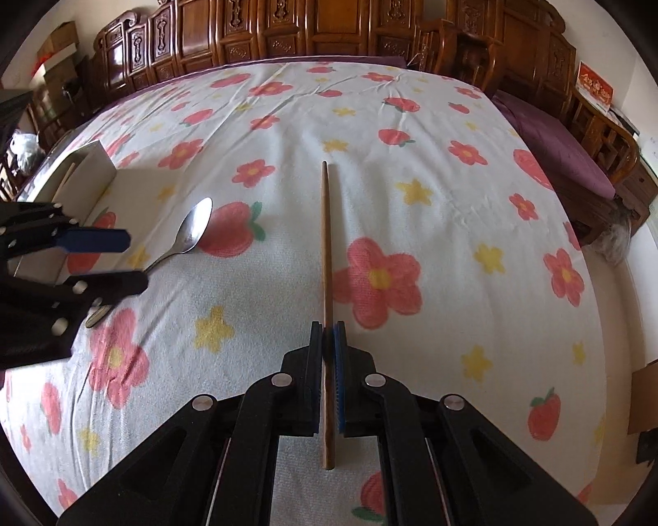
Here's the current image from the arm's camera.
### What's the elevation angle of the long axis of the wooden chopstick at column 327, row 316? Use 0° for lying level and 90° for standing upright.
0 degrees.

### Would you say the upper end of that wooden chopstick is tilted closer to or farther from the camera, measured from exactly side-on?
Farther.

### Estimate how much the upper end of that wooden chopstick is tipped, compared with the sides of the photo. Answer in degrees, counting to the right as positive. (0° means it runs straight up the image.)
-1

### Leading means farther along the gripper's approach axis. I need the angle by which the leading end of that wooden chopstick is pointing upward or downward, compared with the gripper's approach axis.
45 degrees up.

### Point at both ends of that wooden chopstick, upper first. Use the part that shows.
column 325, row 161 and column 330, row 469

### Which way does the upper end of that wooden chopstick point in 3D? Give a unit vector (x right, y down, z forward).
x=-0.02, y=-0.85, z=0.52

